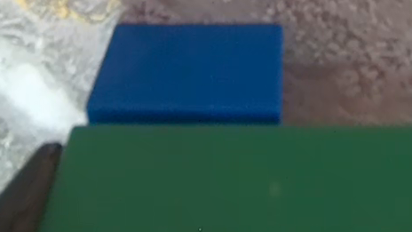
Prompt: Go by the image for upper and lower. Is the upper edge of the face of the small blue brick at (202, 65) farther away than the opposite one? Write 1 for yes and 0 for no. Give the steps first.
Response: Normal (right, down, forward): [-0.08, -0.62, -0.78]
Result: 1

